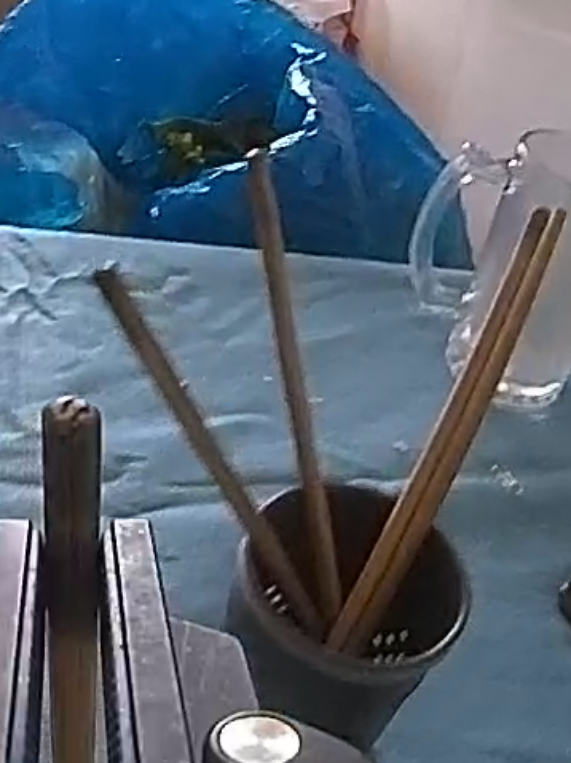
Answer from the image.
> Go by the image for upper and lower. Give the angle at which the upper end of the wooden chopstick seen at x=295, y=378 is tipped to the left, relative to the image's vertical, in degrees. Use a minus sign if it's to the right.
10
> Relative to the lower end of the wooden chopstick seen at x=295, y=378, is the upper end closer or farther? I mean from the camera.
Closer.
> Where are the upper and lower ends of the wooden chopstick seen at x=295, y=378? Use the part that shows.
x=252, y=151 and x=329, y=606
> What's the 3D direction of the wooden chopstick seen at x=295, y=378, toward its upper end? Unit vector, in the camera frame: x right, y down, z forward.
x=-0.17, y=-0.95, z=-0.26
